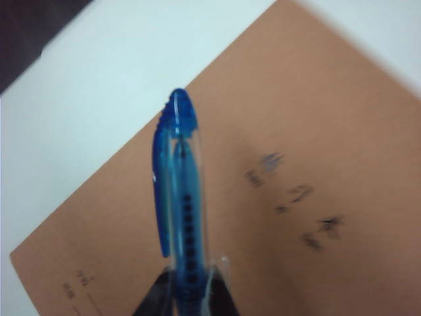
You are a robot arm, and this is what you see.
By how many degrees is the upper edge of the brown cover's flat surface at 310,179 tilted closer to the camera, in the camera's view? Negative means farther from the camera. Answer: -6
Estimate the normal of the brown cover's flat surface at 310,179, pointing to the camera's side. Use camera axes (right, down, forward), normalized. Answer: x=-0.26, y=-0.16, z=-0.95
